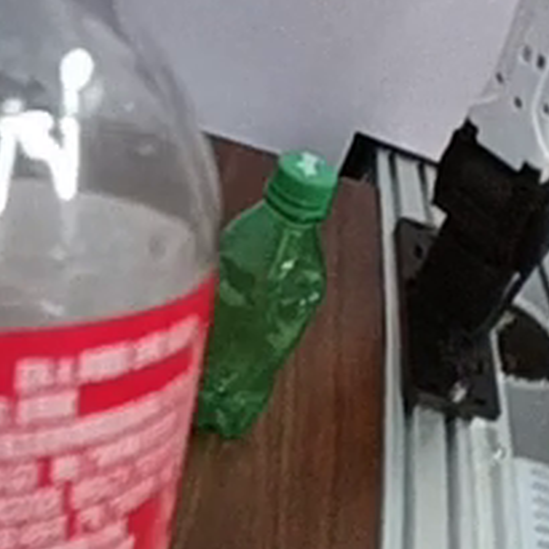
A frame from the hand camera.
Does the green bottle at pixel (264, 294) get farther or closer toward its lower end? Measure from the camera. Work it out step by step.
Ends: lower (217, 435); upper (304, 151)
Axis, upper to lower (right, down, forward): x=-0.25, y=0.84, z=0.49
Result: farther

